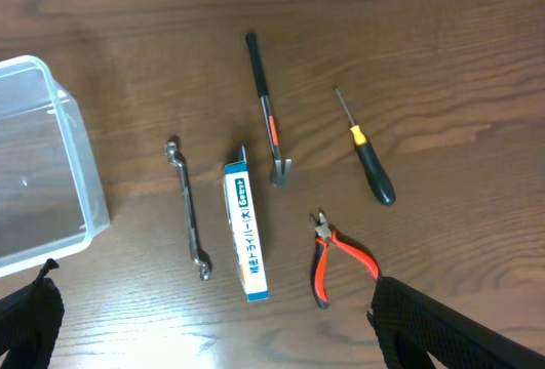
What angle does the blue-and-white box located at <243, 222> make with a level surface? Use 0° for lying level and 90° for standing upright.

0°.

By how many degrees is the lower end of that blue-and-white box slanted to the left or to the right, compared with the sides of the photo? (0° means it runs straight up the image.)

10° right.

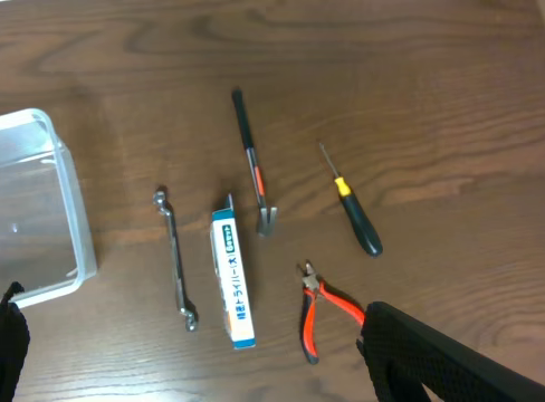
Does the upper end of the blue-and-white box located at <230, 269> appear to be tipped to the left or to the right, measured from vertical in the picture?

Left.

